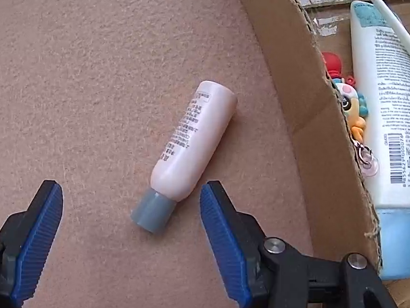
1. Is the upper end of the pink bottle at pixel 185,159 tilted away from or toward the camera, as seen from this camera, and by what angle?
0°
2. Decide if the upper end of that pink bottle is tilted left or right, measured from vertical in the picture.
Right
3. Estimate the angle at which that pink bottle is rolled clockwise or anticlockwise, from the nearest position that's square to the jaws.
31° clockwise
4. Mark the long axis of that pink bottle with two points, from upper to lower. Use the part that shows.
225,86 and 142,229
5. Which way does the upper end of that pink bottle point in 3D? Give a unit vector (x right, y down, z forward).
[0.49, -0.87, 0.05]
